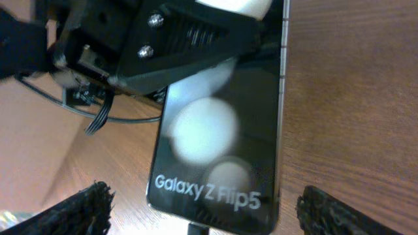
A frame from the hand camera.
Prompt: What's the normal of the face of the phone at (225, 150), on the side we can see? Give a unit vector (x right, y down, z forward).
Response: x=-0.49, y=-0.25, z=-0.83

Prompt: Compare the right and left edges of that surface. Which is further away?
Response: The left edge

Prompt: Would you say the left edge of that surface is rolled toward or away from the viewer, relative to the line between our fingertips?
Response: Away from the viewer

